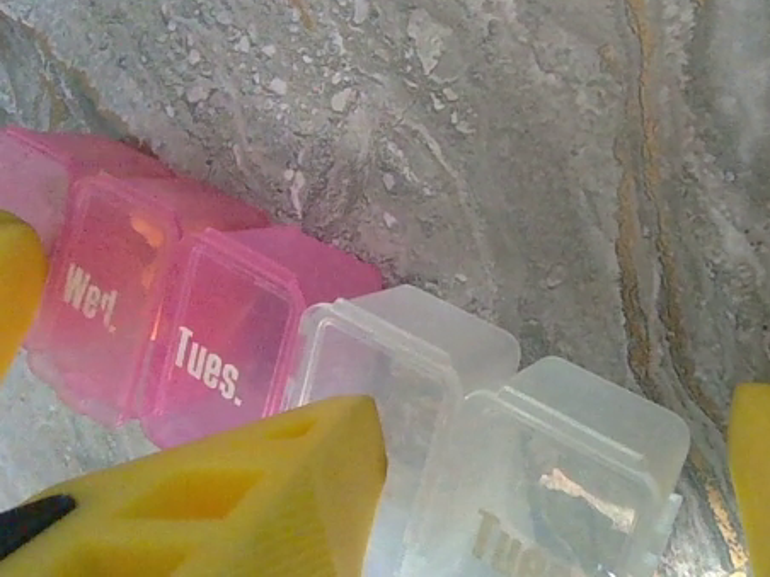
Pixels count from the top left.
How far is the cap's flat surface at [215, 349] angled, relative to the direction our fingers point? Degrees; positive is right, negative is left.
-24
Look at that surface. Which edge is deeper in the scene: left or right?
The left edge
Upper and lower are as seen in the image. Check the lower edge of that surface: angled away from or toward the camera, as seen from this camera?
Away from the camera
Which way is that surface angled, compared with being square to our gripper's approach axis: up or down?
Up
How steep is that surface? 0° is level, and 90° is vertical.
4 deg
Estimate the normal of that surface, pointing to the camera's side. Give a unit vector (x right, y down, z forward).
[-0.57, 0.11, -0.81]
